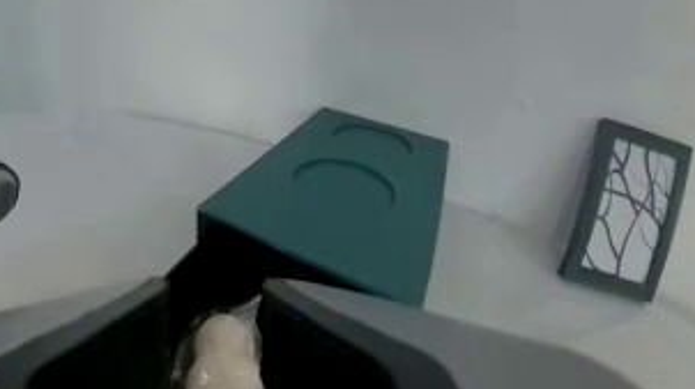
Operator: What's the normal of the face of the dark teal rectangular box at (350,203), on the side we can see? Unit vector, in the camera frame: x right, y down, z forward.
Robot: x=0.21, y=-0.80, z=-0.56
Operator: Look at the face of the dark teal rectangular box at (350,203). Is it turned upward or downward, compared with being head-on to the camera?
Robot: Upward
